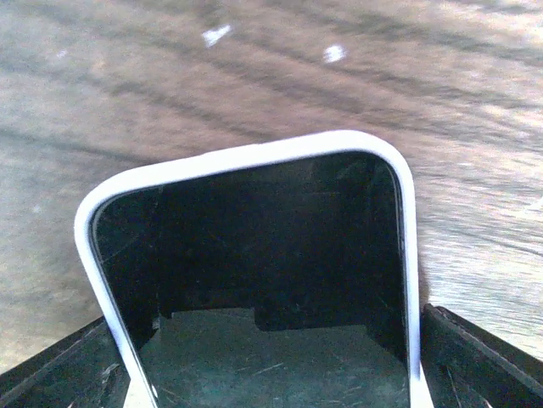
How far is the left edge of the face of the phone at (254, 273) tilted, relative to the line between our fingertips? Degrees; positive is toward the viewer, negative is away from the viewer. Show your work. Normal (right, down, forward): (0.03, 0.22, -0.98)
Line between the fingertips: (1.00, -0.01, -0.02)
Result: 2
